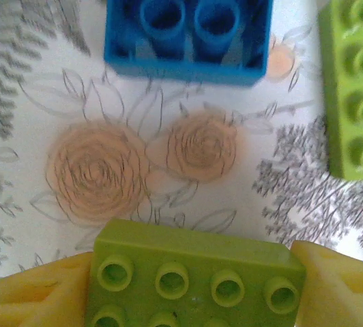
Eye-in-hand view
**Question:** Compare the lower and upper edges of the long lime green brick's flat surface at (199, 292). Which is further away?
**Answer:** Lower

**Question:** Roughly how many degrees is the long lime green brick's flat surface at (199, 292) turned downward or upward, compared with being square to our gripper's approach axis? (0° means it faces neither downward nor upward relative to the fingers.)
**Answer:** Up by 20°

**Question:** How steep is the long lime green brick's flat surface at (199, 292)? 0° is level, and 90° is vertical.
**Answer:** 2°

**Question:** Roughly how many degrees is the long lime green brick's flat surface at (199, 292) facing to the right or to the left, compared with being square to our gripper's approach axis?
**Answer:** 0°

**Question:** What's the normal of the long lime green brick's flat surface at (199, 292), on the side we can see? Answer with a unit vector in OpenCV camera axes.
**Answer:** [-0.04, 0.10, -0.99]

